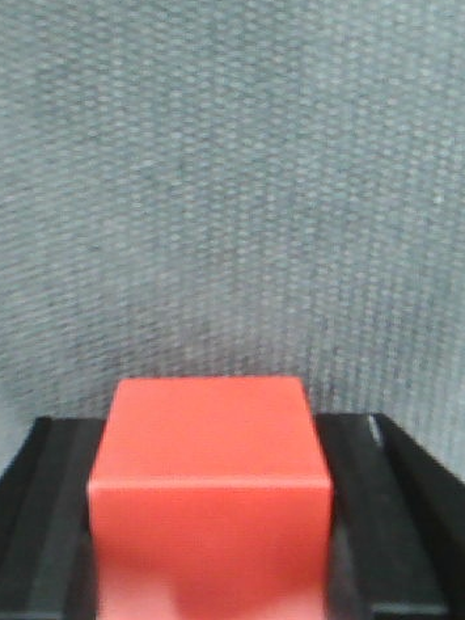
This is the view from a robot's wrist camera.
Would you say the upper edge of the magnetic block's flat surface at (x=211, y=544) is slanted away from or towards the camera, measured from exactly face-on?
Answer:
Towards.
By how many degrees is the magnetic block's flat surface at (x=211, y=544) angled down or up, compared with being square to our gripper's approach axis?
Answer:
0°.
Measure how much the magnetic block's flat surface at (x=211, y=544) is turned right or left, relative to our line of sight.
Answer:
4° right.
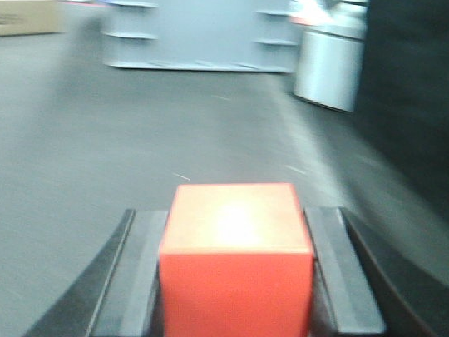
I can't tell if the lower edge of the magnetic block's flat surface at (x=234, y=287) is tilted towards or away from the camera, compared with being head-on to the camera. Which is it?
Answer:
Away.
